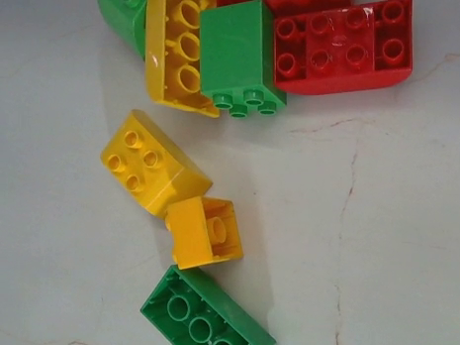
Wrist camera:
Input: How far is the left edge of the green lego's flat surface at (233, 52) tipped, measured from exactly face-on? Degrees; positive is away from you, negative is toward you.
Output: 29
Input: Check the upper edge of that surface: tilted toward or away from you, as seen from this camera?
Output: away
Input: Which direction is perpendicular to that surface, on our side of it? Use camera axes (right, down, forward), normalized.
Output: (-0.47, -0.13, -0.87)
